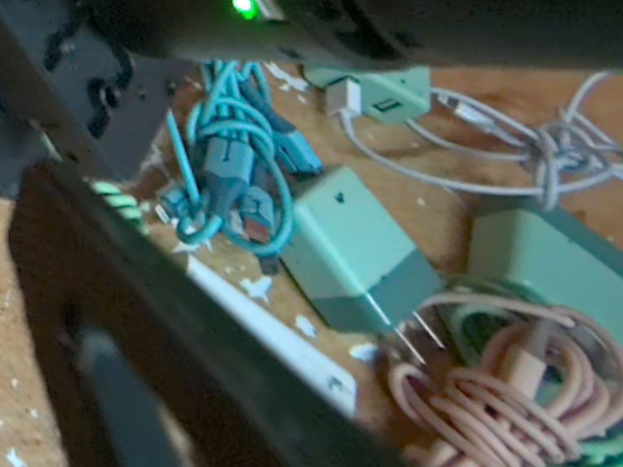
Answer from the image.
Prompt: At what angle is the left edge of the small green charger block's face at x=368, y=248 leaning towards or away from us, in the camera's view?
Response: 46 degrees towards.

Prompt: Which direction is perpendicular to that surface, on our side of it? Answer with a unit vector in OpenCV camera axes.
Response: (0.68, -0.21, -0.70)

